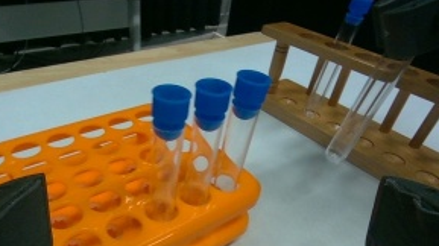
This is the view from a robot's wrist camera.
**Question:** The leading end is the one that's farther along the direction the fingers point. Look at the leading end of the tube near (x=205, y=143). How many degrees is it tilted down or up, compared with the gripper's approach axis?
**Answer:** 60 deg down

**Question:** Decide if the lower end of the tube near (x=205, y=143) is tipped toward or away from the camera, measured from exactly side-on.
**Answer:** away

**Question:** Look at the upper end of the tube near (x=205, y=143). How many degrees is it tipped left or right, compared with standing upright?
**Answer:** 1 deg right

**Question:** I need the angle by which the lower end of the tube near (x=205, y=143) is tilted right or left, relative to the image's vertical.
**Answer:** 9 deg left

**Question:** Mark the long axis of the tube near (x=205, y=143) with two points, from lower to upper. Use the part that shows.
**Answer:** (x=194, y=204) and (x=215, y=78)

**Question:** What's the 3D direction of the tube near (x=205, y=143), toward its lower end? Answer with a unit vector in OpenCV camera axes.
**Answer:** x=-0.15, y=0.78, z=0.60

